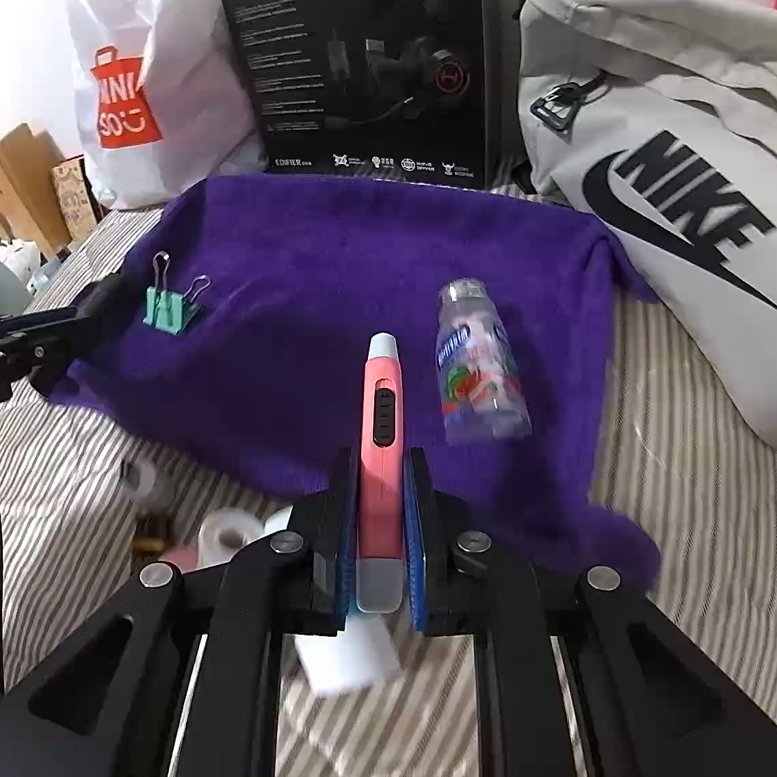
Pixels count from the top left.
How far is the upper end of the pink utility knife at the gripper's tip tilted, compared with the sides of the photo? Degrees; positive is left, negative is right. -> -1
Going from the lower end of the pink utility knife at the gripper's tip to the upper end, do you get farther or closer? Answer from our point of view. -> farther
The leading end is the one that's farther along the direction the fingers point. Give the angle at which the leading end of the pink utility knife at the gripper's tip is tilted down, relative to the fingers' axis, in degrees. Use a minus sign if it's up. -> -41
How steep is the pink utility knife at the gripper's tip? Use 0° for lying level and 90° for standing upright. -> 2°
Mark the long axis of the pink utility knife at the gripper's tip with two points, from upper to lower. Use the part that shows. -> x=382, y=333 and x=379, y=612
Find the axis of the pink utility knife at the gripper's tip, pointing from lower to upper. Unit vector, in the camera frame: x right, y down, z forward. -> [0.00, -0.87, 0.49]
